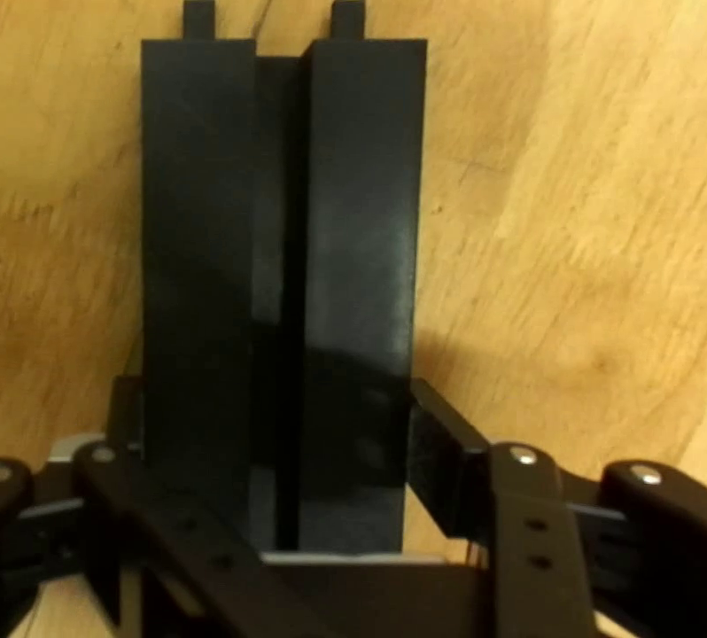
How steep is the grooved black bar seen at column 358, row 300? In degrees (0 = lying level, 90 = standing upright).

2 degrees

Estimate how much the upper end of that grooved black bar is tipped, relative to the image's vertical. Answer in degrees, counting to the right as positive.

1

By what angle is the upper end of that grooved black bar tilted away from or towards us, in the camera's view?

Towards us by 7 degrees

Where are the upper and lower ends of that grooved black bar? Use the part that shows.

column 365, row 35 and column 352, row 556

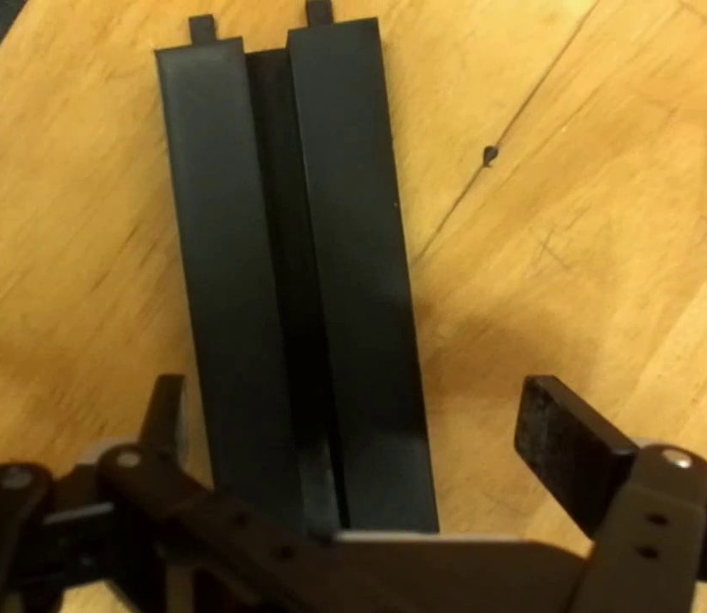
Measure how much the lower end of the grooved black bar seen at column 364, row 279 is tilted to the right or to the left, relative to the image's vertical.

To the right by 7 degrees

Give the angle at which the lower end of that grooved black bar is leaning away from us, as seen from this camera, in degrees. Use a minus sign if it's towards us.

1

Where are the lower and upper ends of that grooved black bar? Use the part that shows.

column 394, row 532 and column 333, row 21

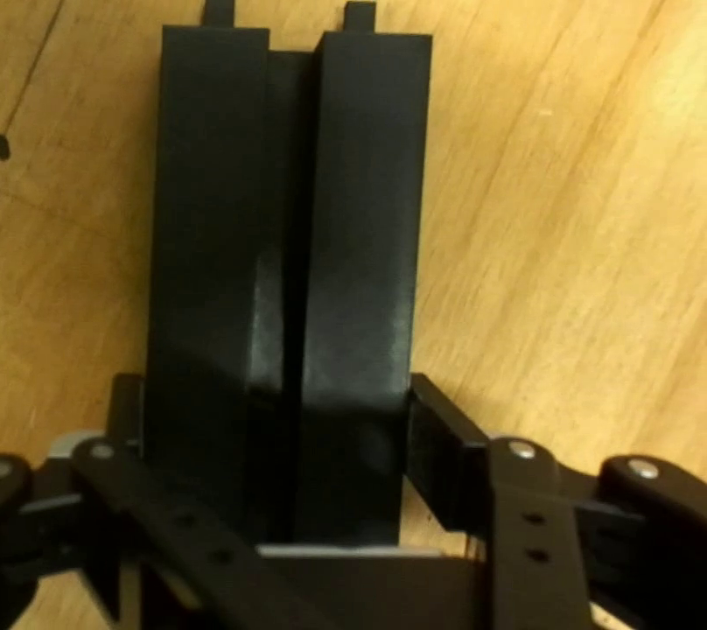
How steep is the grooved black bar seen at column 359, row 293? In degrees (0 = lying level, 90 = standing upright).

0 degrees

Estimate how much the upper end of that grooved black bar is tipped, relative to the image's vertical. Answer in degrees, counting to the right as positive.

3

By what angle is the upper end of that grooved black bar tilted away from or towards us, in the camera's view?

0 degrees

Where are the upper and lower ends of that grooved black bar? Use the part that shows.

column 375, row 29 and column 344, row 547

